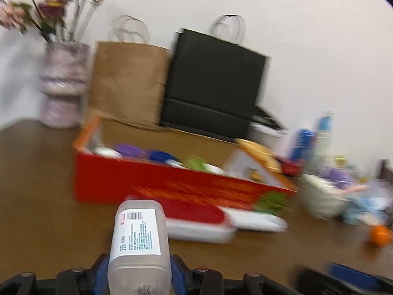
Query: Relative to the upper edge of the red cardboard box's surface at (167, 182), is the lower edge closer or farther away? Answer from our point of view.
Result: farther away
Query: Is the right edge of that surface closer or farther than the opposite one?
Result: farther
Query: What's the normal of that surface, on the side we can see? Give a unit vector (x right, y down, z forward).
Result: [0.25, 0.35, -0.90]
